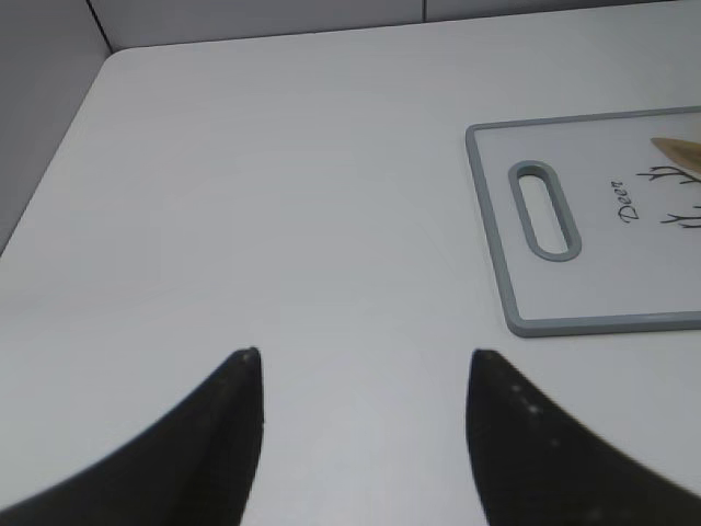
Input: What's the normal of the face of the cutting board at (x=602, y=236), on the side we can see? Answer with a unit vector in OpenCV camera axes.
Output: [-0.10, -0.61, -0.79]
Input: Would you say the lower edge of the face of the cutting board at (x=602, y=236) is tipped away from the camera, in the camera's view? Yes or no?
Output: No
